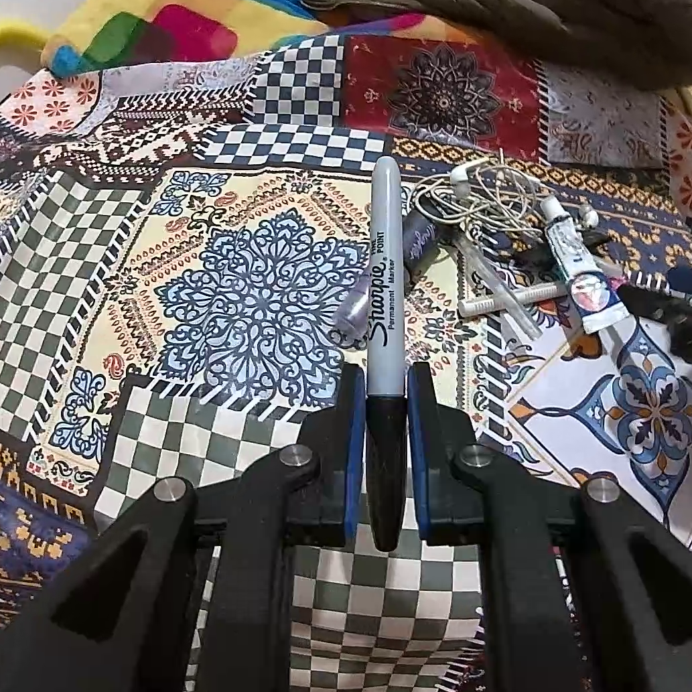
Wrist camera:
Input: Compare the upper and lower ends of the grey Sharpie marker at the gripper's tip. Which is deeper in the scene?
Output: upper
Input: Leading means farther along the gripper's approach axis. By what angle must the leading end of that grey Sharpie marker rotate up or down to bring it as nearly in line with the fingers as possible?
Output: turn it 48 degrees down
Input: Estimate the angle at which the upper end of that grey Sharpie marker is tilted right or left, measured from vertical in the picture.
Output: 0 degrees
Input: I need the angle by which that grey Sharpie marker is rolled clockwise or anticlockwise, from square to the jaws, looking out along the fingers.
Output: 0 degrees
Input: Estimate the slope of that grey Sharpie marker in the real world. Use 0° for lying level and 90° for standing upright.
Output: 10 degrees
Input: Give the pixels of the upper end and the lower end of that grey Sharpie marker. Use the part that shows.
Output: 386,156 and 386,550
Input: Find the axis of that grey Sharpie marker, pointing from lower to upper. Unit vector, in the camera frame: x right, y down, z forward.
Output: (0.04, -0.96, 0.29)
